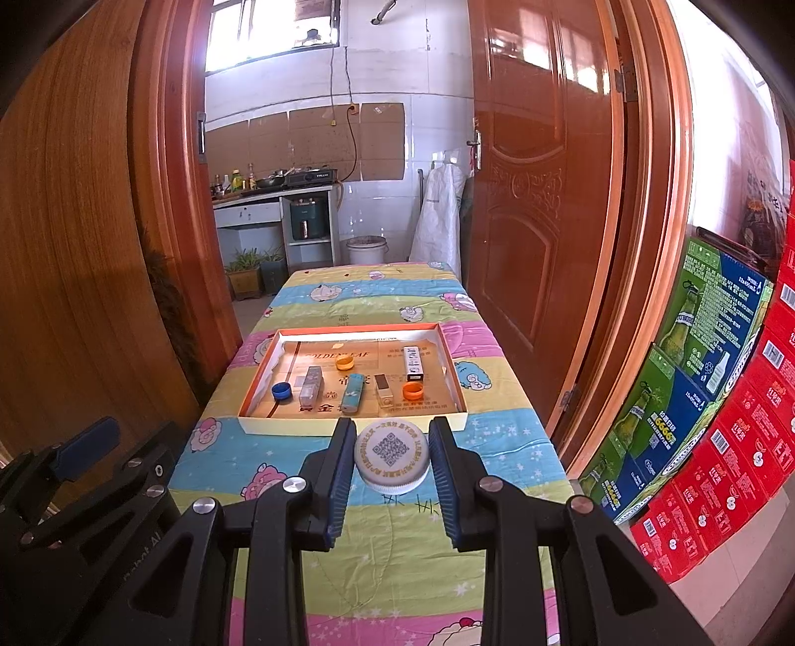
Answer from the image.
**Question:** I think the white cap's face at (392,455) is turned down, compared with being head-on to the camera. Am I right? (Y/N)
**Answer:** N

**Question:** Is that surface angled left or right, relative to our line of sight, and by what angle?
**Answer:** 3° left.

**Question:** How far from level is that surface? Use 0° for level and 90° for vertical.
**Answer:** 16°.

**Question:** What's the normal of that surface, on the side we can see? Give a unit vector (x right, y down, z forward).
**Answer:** (-0.03, -0.70, -0.71)

